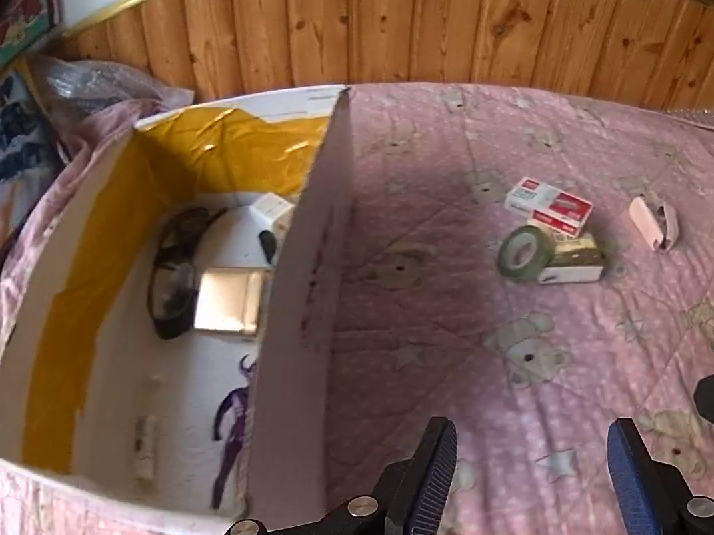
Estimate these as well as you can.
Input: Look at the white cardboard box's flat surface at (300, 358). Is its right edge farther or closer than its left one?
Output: farther
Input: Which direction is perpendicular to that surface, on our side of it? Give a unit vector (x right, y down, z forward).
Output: (0.99, 0.00, -0.15)
